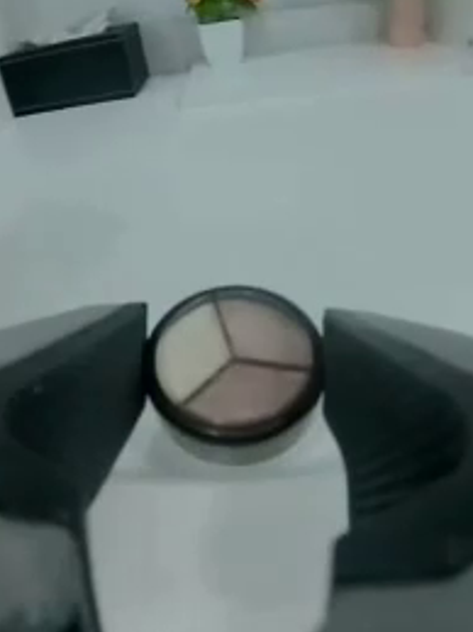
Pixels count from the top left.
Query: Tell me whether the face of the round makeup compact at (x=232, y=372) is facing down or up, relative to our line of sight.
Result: Up
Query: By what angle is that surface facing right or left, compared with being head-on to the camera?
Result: Left by 5°
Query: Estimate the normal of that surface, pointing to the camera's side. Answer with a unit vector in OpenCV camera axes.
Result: (-0.07, -0.30, -0.95)
